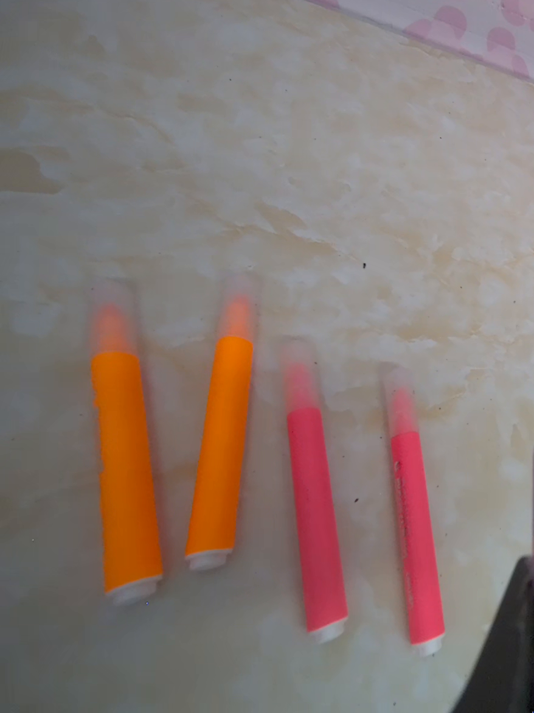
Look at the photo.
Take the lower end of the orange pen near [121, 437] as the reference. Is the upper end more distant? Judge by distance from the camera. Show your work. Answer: Ends: upper [106, 280]; lower [137, 600]
Axis, lower to upper (right, down, forward): [-0.17, -0.86, 0.48]
Result: Yep.
